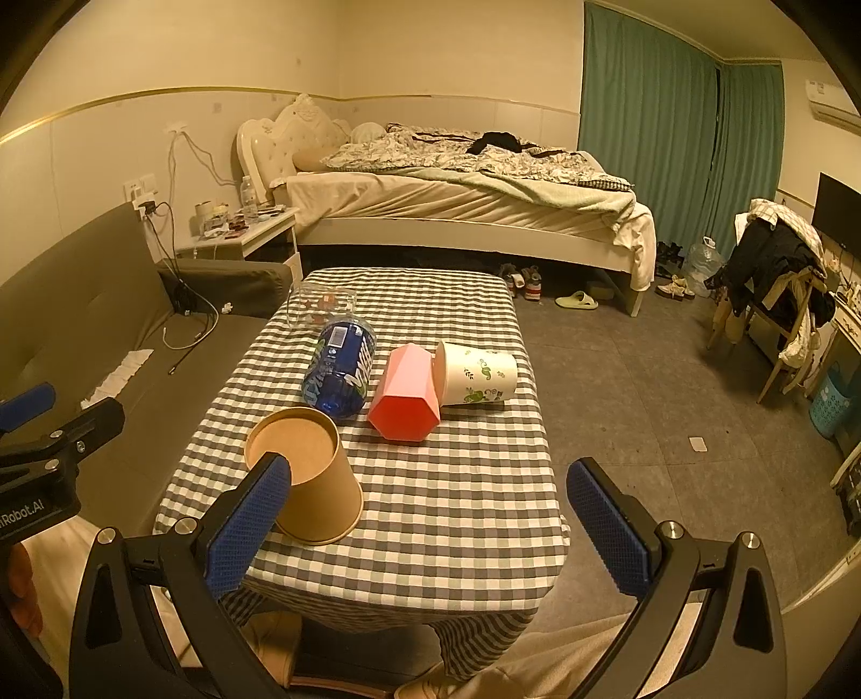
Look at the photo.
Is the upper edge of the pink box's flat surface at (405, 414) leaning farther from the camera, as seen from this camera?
Nope.

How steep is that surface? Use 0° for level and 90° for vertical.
84 degrees.

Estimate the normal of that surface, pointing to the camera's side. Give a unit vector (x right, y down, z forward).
[-0.01, 0.52, -0.85]

